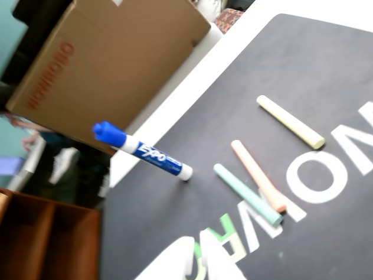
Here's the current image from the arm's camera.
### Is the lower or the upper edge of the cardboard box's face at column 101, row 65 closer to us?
upper

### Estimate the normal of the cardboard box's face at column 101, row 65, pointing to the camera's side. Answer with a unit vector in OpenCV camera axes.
(0.31, 0.58, -0.75)

